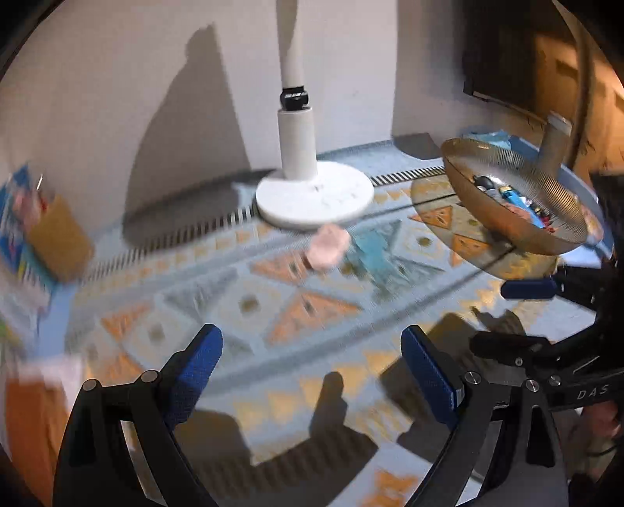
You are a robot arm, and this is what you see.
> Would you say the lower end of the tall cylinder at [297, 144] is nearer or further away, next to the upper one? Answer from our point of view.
Further away
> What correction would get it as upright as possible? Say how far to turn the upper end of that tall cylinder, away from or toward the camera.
0°
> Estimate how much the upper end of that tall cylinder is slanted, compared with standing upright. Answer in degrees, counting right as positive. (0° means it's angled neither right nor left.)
0
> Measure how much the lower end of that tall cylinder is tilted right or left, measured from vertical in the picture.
5° right
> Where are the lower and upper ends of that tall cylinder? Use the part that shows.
[301, 180] and [294, 108]
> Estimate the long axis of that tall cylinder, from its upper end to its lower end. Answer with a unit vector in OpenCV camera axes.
(0.05, 0.70, 0.72)
